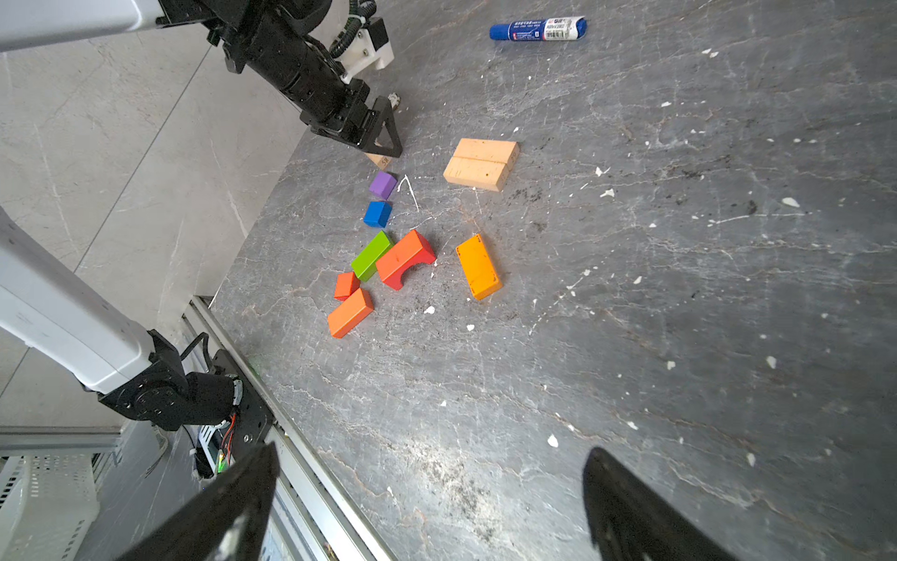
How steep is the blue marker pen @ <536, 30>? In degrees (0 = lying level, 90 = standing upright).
1 degree.
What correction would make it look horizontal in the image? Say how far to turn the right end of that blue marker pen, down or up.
Turn it 4 degrees down.
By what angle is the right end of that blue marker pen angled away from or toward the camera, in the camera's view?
34 degrees toward.
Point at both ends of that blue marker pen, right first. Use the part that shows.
<587, 27> and <489, 33>
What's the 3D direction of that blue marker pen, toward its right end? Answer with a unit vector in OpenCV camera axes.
(0.69, 0.42, -0.59)
